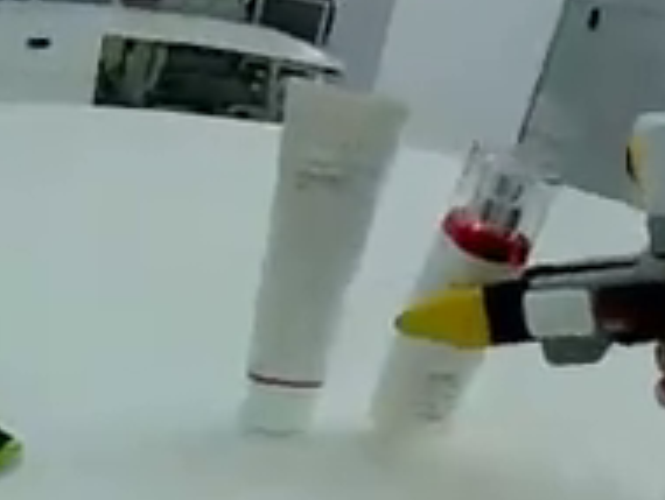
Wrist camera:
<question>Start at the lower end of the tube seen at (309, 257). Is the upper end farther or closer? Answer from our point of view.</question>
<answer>closer</answer>
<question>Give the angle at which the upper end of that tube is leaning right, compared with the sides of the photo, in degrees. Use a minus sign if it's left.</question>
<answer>13</answer>
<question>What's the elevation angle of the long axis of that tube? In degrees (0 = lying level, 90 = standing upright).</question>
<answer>88 degrees</answer>
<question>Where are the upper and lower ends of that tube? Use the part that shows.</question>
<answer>(350, 87) and (271, 429)</answer>
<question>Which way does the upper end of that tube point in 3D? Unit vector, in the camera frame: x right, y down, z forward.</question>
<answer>x=0.22, y=-0.93, z=-0.30</answer>
